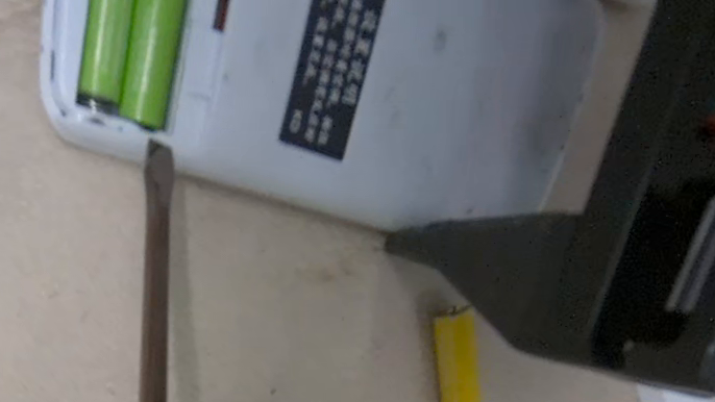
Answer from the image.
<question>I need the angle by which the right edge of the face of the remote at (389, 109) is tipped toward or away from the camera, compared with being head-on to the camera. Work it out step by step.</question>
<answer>Normal (right, down, forward): x=0.58, y=-0.07, z=-0.81
Result: 37° away</answer>
